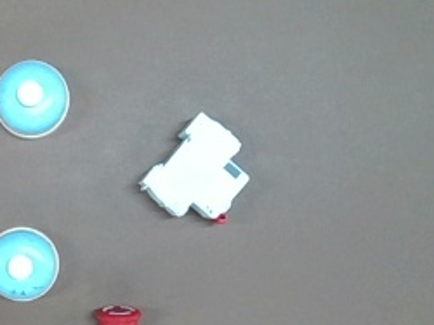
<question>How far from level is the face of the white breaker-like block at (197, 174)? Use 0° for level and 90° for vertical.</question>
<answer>1 degree</answer>
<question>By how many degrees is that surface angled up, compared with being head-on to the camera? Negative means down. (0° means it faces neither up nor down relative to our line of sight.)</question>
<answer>2</answer>
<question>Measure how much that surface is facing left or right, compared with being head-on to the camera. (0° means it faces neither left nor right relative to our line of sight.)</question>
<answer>10 degrees right</answer>
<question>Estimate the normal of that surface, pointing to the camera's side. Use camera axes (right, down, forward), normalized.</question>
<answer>[0.21, -0.06, -0.98]</answer>
